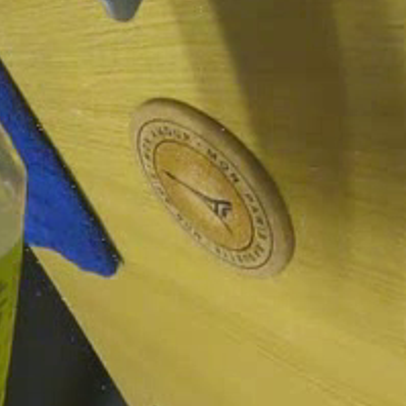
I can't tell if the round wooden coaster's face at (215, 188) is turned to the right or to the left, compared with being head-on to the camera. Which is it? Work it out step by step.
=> Normal (right, down, forward): (-0.68, 0.61, -0.41)
Result: Left
